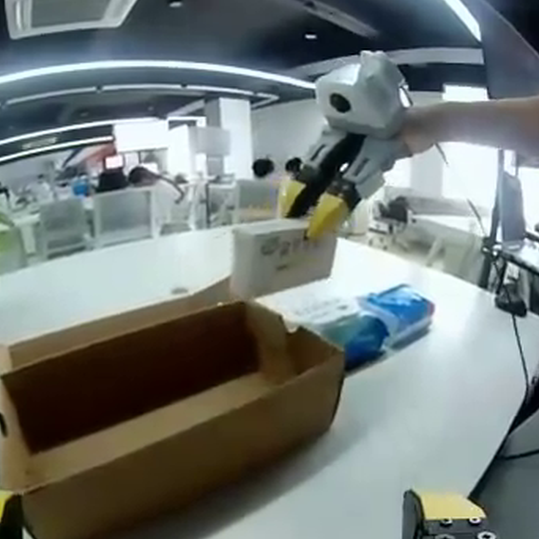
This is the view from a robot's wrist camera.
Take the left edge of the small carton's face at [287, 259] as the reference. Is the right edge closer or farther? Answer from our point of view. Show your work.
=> Normal (right, down, forward): [0.63, 0.34, -0.70]
Result: Farther.
